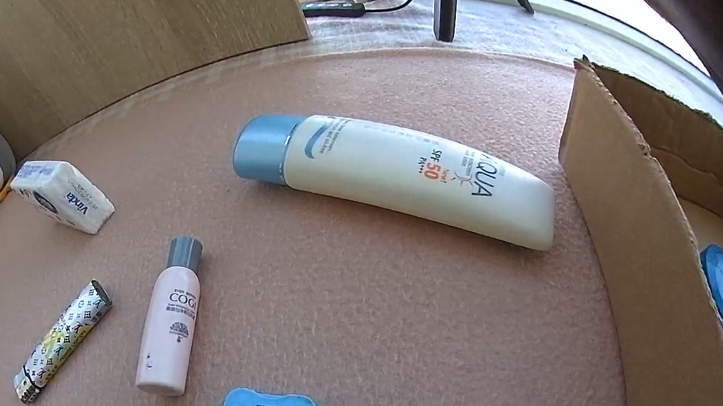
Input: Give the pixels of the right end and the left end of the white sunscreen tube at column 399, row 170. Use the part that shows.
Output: column 557, row 227 and column 232, row 146
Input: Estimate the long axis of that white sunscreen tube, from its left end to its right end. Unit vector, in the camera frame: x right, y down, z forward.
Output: [0.93, 0.21, -0.30]
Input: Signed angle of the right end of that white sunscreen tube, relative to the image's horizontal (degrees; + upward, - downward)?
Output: -14
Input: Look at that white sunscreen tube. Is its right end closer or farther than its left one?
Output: Closer
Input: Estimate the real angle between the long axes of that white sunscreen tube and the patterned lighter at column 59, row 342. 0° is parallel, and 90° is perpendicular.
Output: 67°
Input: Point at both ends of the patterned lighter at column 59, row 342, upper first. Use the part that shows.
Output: column 105, row 288 and column 18, row 398
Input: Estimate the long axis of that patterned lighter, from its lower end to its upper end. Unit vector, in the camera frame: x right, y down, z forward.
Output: [0.69, -0.60, 0.41]
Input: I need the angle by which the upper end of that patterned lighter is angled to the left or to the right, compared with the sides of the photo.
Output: 38° right
